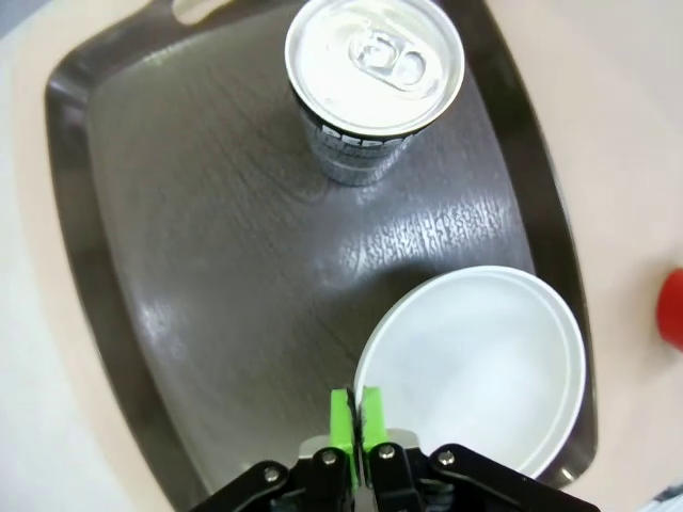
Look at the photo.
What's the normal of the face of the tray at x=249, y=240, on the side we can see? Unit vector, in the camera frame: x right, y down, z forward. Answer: (0.01, 0.07, -1.00)
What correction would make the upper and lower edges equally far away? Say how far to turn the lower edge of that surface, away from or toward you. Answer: Turn it toward me by 2°.
